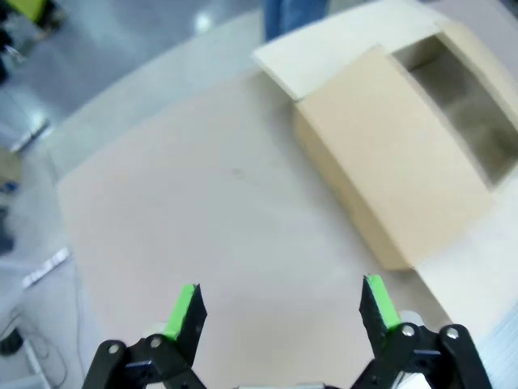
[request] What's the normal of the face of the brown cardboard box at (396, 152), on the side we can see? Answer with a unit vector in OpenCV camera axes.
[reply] (-0.44, -0.03, -0.90)
